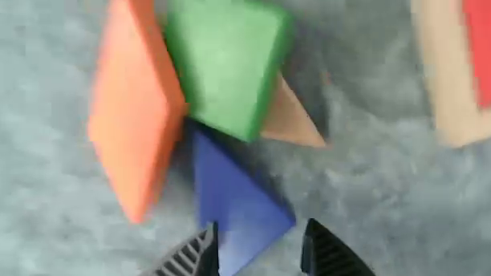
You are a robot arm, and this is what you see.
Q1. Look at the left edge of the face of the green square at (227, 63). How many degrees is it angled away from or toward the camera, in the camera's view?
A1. 26 degrees away from the camera

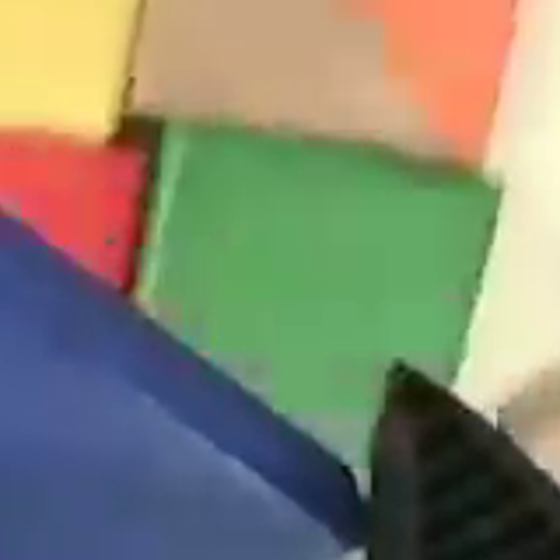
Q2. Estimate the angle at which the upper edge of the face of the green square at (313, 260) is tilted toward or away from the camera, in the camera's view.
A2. 12 degrees toward the camera

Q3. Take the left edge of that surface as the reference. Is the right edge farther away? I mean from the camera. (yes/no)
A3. Yes

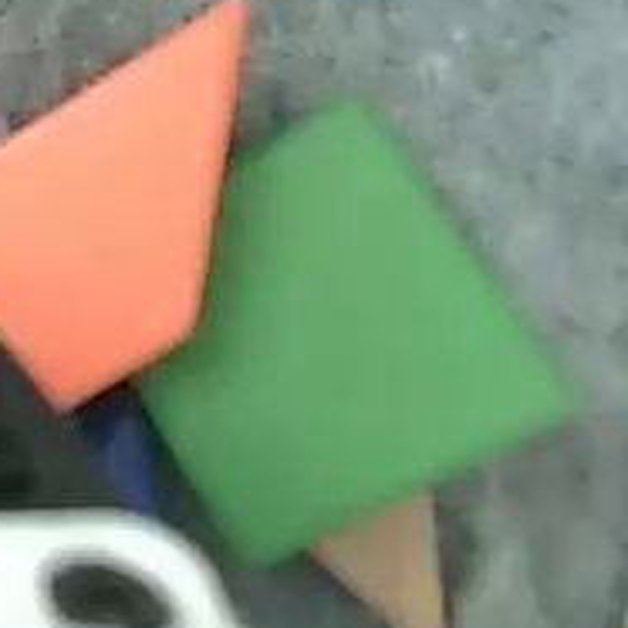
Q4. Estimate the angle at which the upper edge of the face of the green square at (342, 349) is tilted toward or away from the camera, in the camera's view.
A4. 2 degrees away from the camera

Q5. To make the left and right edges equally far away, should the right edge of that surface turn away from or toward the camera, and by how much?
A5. Turn it 8 degrees toward the camera

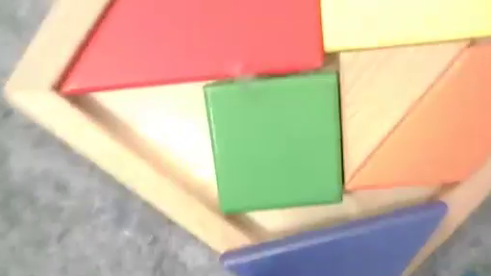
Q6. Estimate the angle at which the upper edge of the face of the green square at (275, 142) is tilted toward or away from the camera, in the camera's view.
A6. 7 degrees toward the camera

